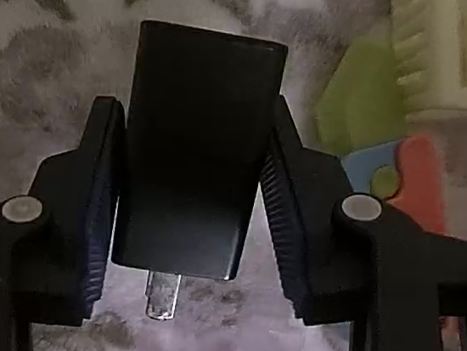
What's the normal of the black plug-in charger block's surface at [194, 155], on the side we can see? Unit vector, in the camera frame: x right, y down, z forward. (0.07, 0.39, -0.92)
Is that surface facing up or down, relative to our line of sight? down
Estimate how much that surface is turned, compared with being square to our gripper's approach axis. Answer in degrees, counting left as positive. 2
